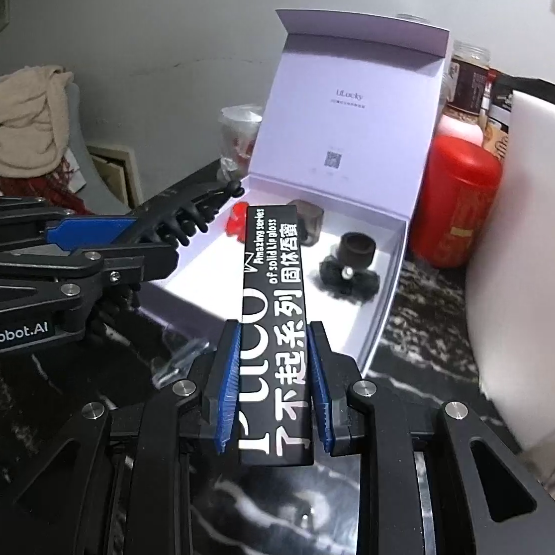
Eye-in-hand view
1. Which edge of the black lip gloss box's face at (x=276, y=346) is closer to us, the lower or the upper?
the lower edge
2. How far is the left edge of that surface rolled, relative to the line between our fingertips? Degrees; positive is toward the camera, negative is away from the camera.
-2
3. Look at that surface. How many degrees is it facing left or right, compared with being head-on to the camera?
left by 2°
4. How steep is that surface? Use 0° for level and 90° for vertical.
15°
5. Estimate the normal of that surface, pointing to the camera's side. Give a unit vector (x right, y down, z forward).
[-0.03, -0.52, -0.85]
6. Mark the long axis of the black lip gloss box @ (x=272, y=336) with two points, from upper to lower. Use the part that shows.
(x=268, y=205) and (x=277, y=466)
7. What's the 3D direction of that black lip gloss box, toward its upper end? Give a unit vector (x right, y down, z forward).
[-0.04, -0.85, 0.52]
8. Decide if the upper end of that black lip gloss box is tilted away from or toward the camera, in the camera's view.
away from the camera
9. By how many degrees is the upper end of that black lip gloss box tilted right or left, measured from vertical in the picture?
left by 2°
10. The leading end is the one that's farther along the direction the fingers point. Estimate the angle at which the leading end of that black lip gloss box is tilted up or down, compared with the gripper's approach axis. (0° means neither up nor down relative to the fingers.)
up by 38°
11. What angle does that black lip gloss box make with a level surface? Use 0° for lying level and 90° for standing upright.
14°
